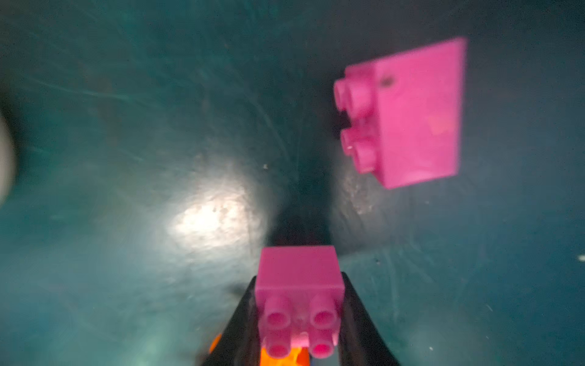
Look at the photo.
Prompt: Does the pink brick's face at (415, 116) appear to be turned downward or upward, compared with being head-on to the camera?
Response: down

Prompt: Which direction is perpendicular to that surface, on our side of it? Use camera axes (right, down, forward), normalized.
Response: [0.01, 0.40, -0.92]

